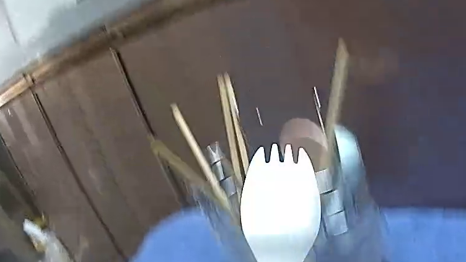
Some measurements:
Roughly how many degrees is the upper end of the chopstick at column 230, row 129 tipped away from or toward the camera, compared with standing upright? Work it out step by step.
Ends: upper column 220, row 74; lower column 240, row 184
Axis, lower to upper (right, down, forward): x=-0.18, y=-0.98, z=0.01
Up: x=-0.35, y=-0.88, z=-0.32
Result: 19 degrees away.

